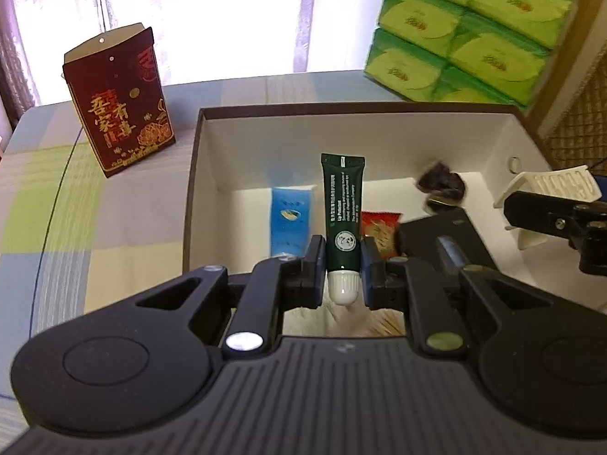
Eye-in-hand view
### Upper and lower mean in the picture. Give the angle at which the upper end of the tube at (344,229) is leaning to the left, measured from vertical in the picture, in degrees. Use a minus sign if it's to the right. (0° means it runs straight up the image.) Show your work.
Ends: upper (344,153); lower (344,305)
Result: 0

